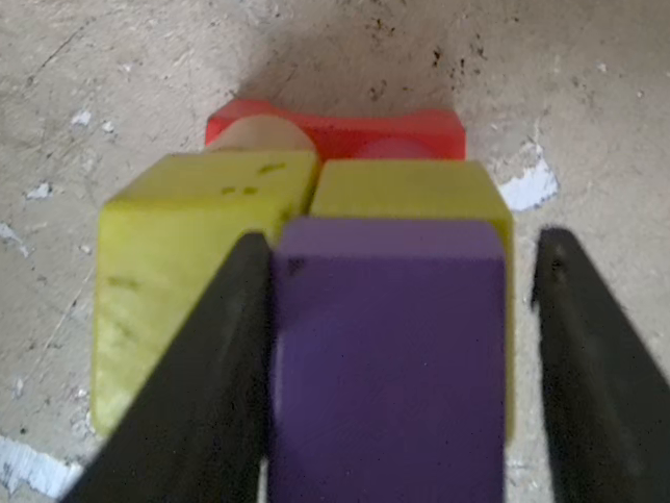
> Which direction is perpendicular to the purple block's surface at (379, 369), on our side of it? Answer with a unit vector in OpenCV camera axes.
[-0.02, 0.26, -0.97]
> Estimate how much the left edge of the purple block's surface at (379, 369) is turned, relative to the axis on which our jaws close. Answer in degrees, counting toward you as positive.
3
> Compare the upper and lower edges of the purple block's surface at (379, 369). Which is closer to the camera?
upper
